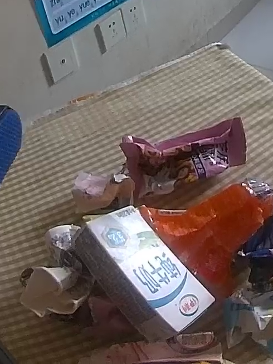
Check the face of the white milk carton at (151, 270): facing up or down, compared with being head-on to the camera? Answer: Up.
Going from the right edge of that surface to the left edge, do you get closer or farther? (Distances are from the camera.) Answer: Closer.
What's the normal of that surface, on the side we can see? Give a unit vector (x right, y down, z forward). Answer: x=0.42, y=-0.55, z=-0.72
